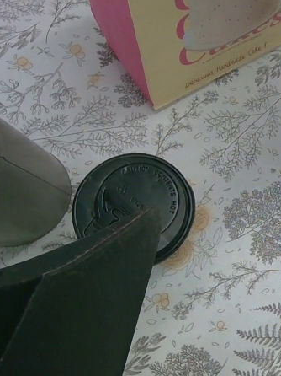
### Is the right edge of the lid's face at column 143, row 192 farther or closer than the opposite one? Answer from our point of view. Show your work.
Normal (right, down, forward): [-0.15, -0.21, -0.97]
Result: closer

